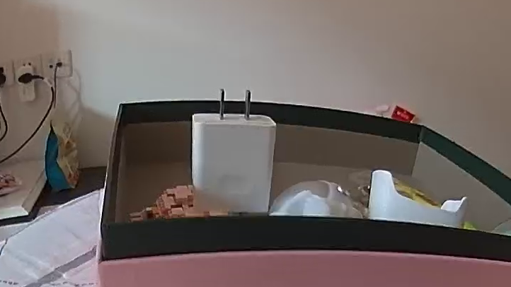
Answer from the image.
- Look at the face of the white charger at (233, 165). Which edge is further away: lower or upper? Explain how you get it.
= Normal (right, down, forward): x=0.17, y=0.27, z=-0.95
Result: the lower edge
